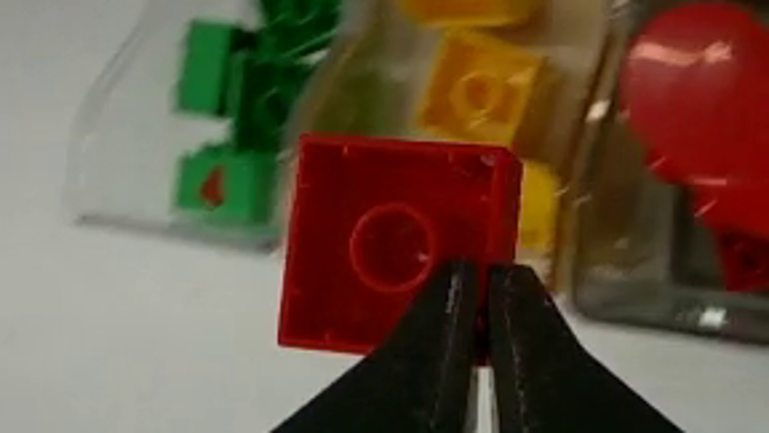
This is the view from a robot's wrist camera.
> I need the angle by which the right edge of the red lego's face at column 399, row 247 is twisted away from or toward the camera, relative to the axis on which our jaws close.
toward by 10°
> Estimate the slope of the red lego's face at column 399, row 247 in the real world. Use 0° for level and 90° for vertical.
13°
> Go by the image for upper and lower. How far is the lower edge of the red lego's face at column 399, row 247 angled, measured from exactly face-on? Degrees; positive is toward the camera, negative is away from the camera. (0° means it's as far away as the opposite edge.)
-3
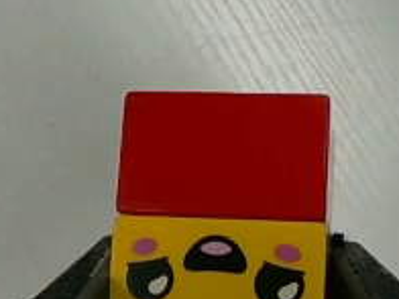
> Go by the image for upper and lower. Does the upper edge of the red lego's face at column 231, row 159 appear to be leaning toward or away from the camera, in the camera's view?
away
